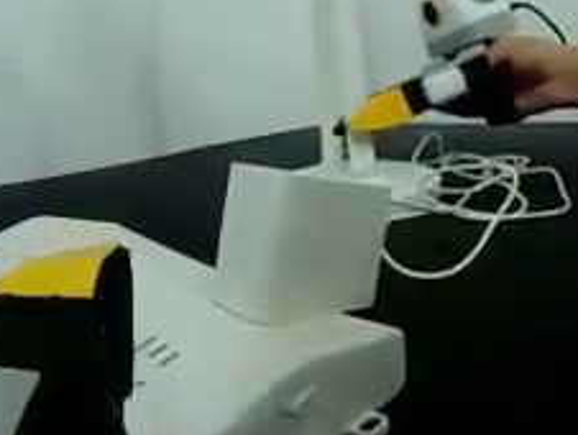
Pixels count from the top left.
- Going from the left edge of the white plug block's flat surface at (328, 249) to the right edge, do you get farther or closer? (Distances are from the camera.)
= farther
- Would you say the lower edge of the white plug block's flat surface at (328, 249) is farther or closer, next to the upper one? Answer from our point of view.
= farther
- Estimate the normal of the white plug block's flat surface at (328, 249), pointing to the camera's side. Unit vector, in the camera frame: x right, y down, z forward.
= x=0.70, y=0.21, z=-0.69
